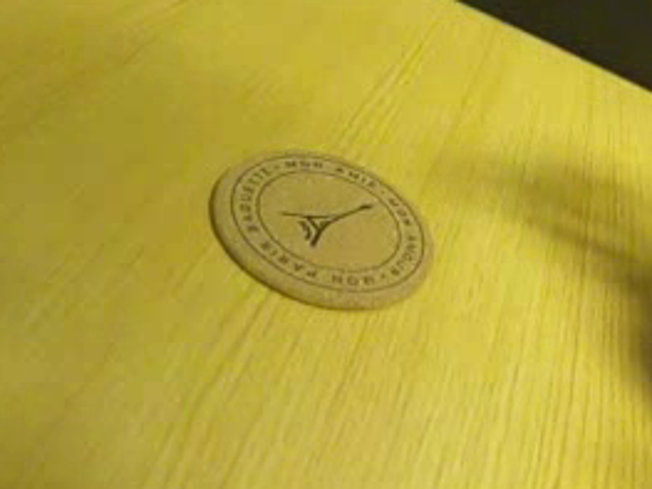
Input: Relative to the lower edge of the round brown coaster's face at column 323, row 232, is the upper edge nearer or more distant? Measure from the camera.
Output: more distant
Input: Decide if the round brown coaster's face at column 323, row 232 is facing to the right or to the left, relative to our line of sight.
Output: right
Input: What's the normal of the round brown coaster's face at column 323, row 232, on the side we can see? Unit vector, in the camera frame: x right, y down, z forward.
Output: [0.29, -0.67, -0.68]
